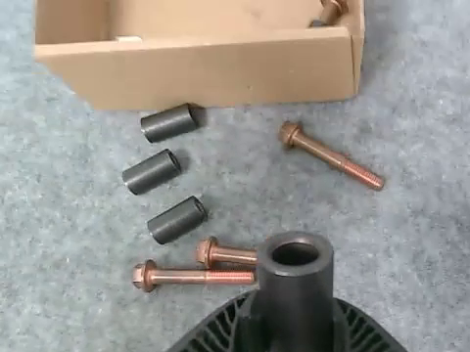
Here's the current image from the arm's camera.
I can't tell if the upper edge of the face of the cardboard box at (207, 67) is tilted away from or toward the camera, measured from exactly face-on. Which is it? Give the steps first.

Normal (right, down, forward): [-0.06, 0.94, -0.33]
Result: Toward.

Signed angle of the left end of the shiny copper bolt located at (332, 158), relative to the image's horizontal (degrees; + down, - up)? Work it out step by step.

Ends: left (280, 128); right (383, 186)
Result: -29

